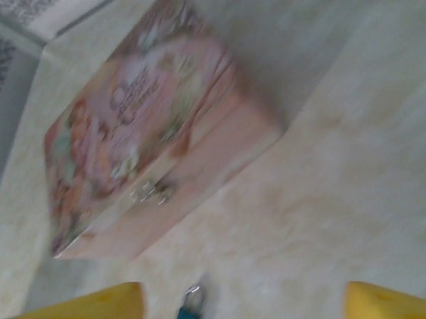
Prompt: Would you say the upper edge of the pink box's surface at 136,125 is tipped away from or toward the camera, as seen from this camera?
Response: away

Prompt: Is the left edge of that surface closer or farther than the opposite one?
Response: farther

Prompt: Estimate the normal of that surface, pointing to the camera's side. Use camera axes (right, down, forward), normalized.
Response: [-0.61, -0.33, -0.72]

